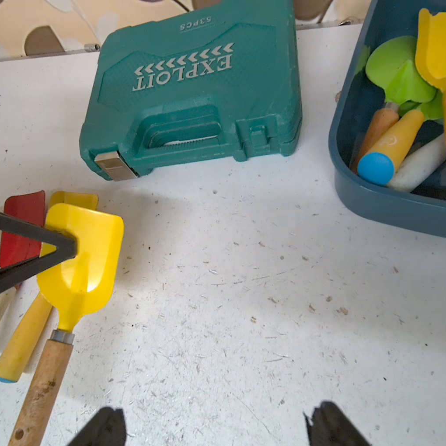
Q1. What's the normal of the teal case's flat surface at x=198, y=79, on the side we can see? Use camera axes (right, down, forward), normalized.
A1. (-0.23, -0.44, -0.87)

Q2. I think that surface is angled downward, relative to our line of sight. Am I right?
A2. no

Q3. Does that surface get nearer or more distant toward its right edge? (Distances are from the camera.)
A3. nearer

